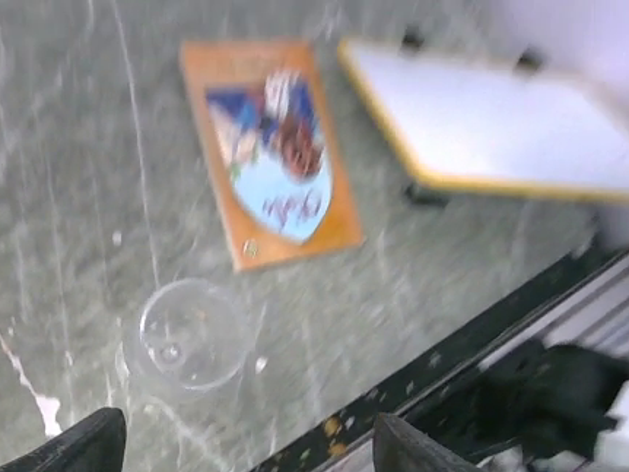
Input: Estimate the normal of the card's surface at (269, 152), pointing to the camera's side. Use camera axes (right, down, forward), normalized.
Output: [0.45, -0.27, -0.85]
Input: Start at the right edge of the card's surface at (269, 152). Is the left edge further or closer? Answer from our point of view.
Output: Closer
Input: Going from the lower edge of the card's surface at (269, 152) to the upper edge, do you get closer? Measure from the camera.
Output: No
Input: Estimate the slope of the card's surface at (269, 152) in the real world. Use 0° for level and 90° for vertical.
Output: 2°
